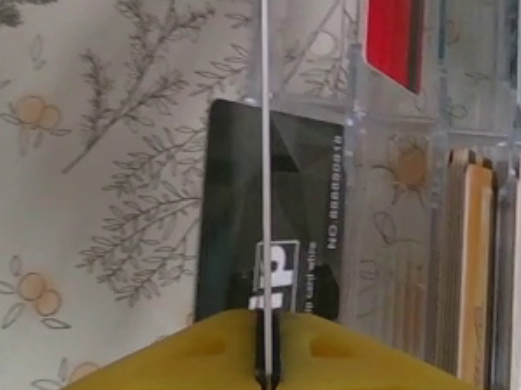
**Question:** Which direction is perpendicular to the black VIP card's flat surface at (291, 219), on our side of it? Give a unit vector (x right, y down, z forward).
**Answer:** [0.74, 0.12, -0.66]

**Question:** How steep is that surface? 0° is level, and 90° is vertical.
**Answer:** 49 degrees

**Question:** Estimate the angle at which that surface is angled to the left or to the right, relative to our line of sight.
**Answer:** to the right by 51 degrees

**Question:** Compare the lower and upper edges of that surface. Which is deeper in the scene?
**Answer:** the lower edge

